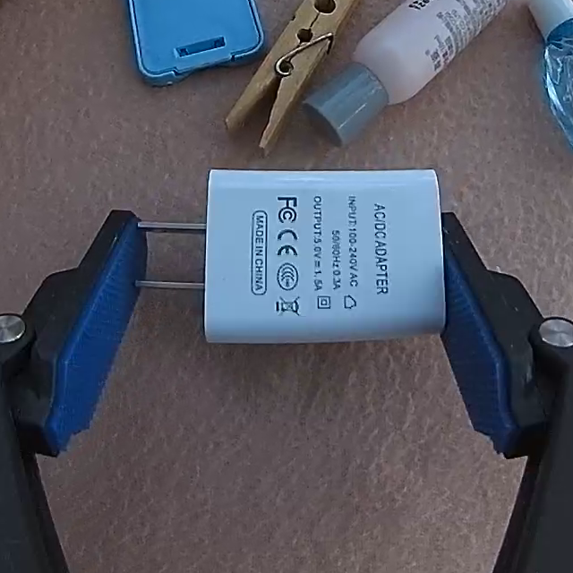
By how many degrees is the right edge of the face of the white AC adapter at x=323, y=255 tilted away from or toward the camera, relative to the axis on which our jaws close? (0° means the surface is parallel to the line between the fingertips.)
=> 0°.
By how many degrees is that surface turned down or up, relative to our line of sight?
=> Up by 6°.
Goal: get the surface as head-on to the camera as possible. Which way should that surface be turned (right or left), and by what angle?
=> Turn it left by 5°.
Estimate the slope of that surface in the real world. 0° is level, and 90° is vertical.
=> 2°.
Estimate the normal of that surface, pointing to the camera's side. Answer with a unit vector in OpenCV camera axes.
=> [0.02, -0.05, -1.00]
